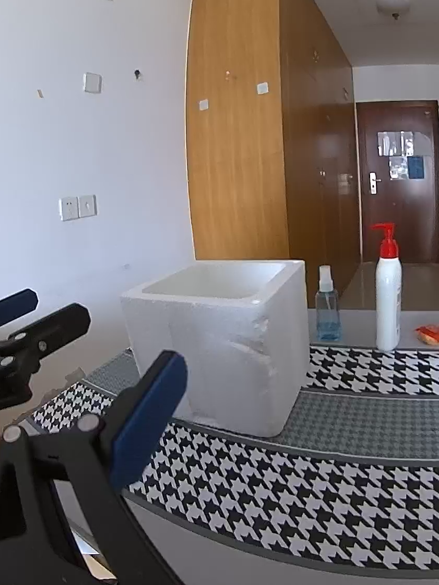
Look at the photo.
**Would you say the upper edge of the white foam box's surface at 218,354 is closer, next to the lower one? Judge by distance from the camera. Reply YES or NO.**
YES

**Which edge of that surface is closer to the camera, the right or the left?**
right

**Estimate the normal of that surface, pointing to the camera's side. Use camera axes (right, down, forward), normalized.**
x=-0.44, y=0.32, z=-0.84

